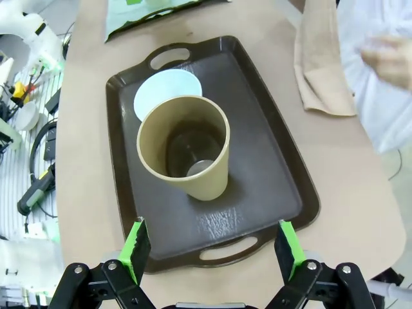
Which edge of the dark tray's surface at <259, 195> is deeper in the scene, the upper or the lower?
Upper.
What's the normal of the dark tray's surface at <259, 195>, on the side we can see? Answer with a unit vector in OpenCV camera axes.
x=-0.16, y=-0.37, z=-0.92
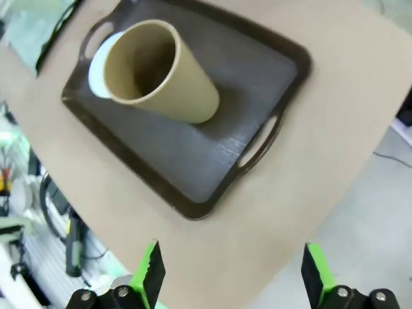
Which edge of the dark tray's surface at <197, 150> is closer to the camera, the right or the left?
Right.
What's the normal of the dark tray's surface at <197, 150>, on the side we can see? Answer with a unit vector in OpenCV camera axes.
x=-0.34, y=-0.08, z=-0.94
